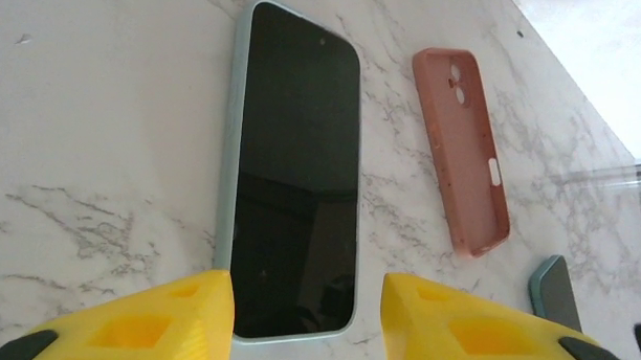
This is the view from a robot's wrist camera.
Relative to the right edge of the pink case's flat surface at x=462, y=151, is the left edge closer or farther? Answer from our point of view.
closer

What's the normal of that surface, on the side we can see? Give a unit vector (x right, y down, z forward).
x=0.68, y=-0.13, z=-0.72

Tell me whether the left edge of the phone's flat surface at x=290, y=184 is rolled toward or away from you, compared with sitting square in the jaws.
toward

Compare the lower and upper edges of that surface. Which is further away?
upper

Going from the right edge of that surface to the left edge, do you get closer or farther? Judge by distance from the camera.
closer

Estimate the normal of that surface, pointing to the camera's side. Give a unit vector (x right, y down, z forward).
x=0.67, y=-0.13, z=-0.73

